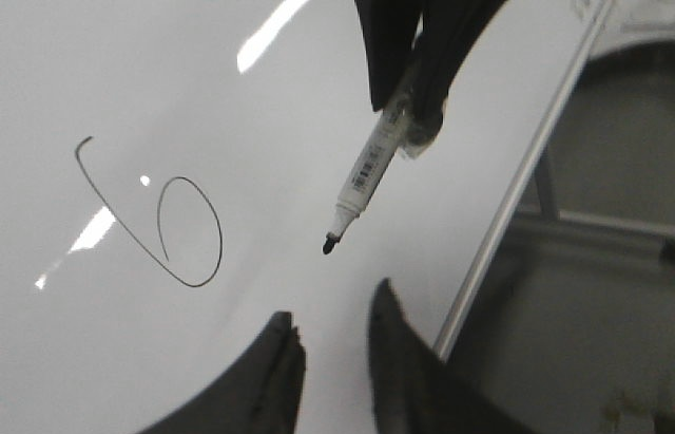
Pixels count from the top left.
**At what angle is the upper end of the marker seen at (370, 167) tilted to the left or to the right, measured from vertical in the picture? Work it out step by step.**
Ends: upper (417, 75); lower (325, 254)
Result: Right by 27 deg.

